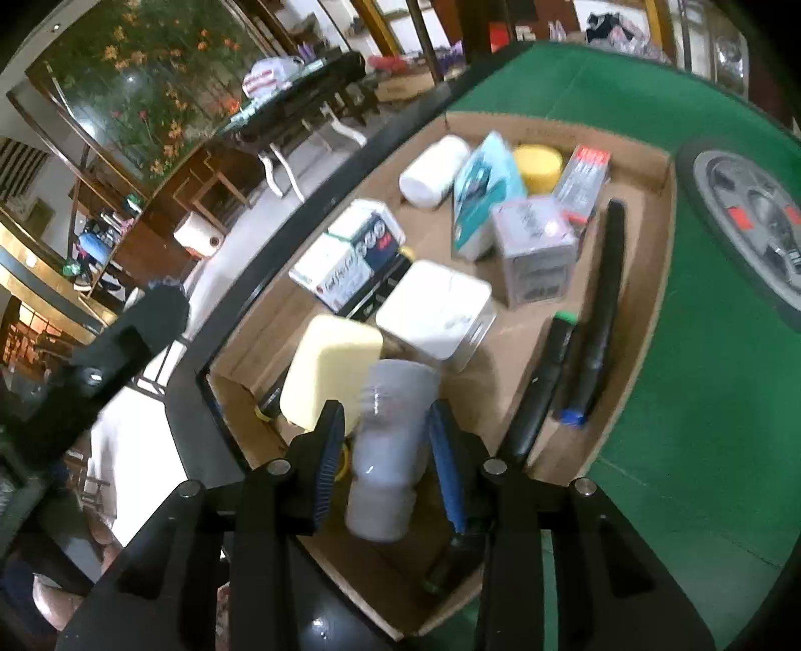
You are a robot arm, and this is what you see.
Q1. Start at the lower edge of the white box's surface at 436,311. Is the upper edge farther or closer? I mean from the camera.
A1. Farther

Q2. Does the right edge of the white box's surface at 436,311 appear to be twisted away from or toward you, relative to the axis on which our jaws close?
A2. Toward

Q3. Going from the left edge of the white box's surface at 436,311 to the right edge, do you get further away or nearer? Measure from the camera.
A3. Nearer

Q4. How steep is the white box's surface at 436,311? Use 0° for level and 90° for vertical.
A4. 2°

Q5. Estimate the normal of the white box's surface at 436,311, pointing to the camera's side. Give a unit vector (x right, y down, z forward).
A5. x=-0.39, y=-0.43, z=-0.81

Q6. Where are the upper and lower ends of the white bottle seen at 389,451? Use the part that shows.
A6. 406,361 and 371,541

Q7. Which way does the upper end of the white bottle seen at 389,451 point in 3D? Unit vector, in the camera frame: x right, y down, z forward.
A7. x=0.17, y=-0.96, z=0.23

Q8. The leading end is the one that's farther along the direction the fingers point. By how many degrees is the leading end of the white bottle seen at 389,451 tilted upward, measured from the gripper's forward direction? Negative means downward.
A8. 63

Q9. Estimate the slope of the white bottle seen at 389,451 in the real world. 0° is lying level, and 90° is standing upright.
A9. 11°

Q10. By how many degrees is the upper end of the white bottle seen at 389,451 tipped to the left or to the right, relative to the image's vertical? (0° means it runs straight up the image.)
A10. Right by 11°

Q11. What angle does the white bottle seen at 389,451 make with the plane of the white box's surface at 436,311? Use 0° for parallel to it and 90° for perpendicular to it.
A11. 9°

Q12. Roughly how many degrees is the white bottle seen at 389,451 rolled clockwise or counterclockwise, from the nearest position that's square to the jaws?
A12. CW by 12°

